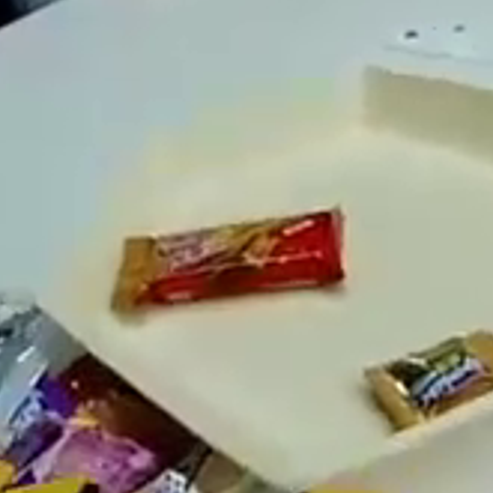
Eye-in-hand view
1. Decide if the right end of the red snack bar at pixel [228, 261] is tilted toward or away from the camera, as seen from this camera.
toward the camera
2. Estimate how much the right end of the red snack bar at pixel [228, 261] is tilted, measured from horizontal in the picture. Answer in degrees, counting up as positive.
9
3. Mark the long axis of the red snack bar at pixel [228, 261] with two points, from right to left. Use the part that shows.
[346, 242] and [110, 280]
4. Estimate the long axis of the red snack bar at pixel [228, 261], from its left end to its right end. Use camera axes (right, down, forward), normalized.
[0.98, -0.16, -0.11]
